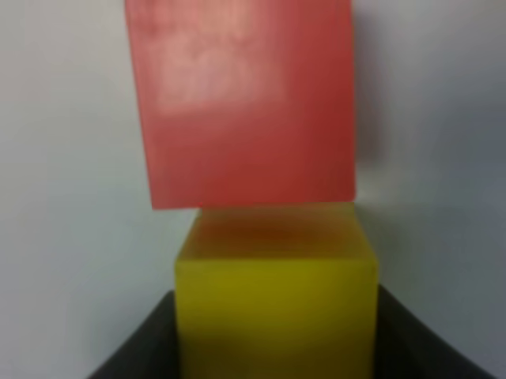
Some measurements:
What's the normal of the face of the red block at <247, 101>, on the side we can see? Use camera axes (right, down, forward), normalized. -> (-0.08, 0.30, -0.95)
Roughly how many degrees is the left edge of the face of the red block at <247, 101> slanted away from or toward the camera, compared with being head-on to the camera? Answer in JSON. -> {"direction": "away", "degrees": 5}
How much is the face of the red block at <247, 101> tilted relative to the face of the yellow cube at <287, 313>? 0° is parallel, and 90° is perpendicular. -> 8 degrees
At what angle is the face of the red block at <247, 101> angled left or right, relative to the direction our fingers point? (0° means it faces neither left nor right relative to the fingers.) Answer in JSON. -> {"direction": "left", "degrees": 6}
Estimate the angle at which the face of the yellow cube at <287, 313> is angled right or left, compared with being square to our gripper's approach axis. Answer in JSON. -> {"direction": "left", "degrees": 3}
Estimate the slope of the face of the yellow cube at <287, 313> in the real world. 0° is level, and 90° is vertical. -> 3 degrees
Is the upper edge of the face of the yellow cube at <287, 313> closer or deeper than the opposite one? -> closer
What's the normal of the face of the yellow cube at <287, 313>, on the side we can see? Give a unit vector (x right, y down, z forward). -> (-0.02, 0.18, -0.98)
